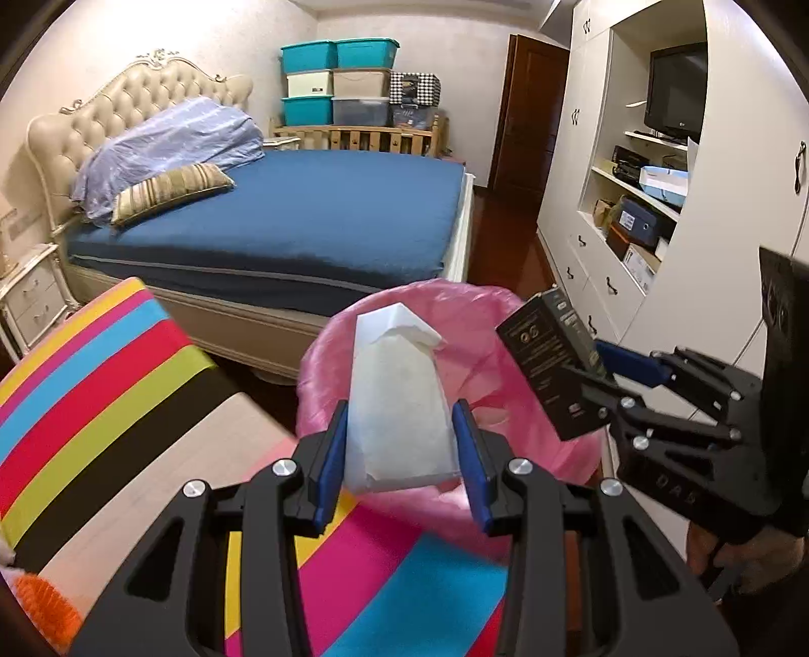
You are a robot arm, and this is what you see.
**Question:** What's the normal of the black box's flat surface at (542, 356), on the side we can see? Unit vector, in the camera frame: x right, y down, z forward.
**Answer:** [-0.71, 0.20, -0.68]

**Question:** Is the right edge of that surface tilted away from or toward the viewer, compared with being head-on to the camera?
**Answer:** Toward

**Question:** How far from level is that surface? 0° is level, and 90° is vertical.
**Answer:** 78°

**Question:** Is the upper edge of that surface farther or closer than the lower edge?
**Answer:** Closer

